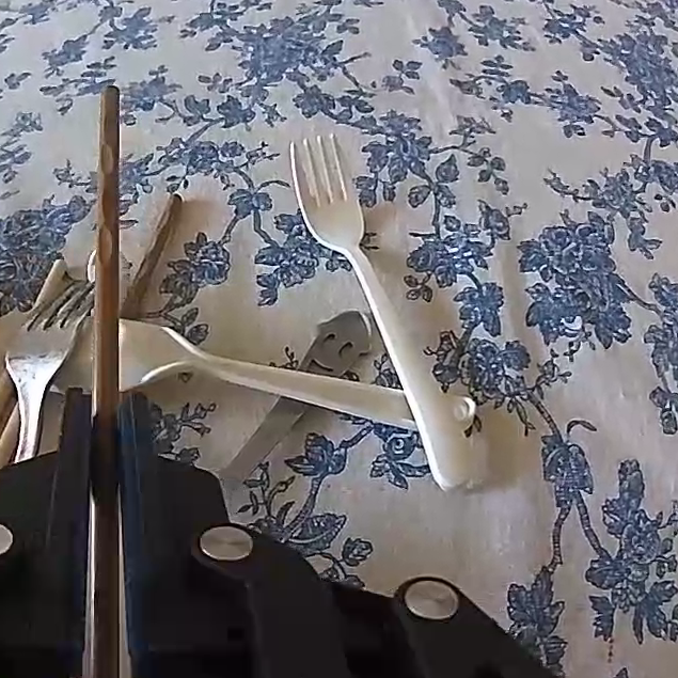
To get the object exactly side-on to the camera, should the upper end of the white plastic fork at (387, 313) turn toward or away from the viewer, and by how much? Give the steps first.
Ends: upper (292, 143); lower (469, 489)
Axis, lower to upper (right, down, forward): x=-0.33, y=-0.74, z=0.58
Result: Turn it 39 degrees toward the viewer
